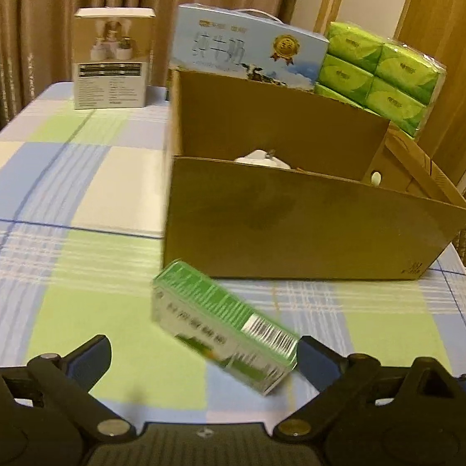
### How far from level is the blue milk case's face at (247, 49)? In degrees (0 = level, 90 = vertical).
89°.

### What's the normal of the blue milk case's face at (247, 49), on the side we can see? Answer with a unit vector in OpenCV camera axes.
[-0.12, 0.66, -0.74]

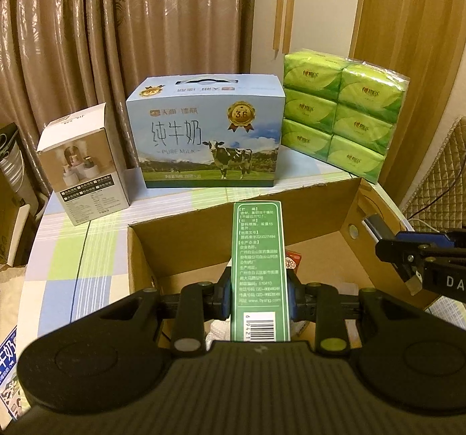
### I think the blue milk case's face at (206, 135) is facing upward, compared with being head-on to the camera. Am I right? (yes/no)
No.

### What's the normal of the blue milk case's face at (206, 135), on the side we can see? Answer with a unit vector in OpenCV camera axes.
[0.00, 0.74, -0.68]

